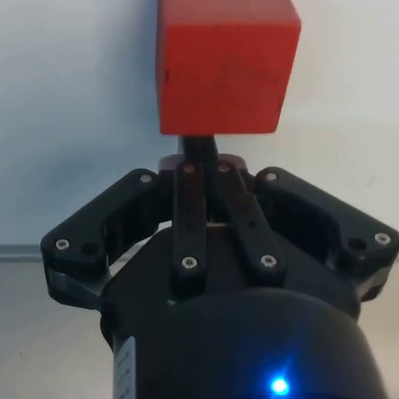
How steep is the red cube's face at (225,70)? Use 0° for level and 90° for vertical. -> 3°
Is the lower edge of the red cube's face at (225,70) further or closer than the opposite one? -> further
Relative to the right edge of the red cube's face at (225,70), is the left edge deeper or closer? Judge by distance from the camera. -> closer
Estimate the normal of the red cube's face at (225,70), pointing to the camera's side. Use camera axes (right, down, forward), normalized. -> [0.09, 0.73, -0.68]
